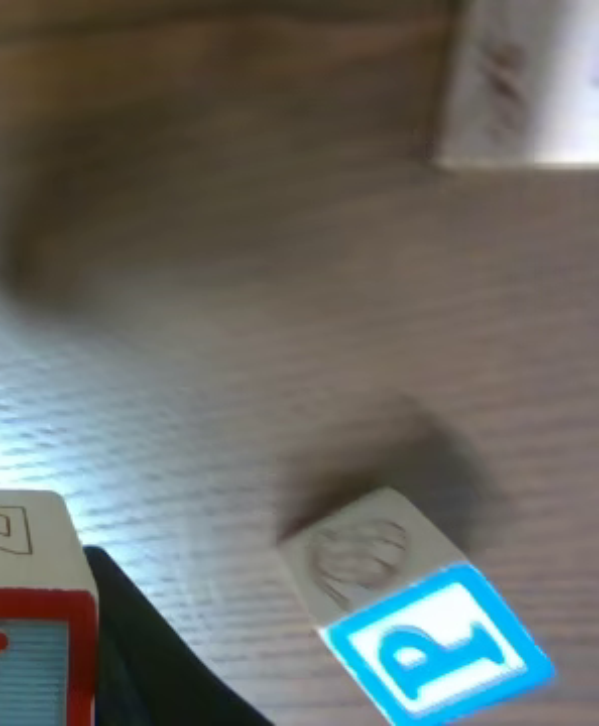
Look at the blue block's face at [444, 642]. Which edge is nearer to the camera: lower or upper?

The upper edge

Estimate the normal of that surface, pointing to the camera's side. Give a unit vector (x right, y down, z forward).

(0.30, 0.26, -0.92)

